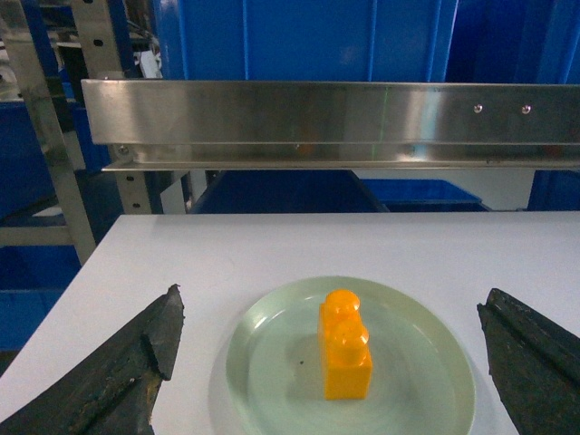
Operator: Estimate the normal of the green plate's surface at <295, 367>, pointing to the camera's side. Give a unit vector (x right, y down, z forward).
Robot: (0.01, -0.86, -0.51)
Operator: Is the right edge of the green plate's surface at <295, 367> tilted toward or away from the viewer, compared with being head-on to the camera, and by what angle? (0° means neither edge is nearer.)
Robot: 1° away from the viewer
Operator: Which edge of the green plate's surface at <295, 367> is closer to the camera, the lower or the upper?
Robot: The lower edge
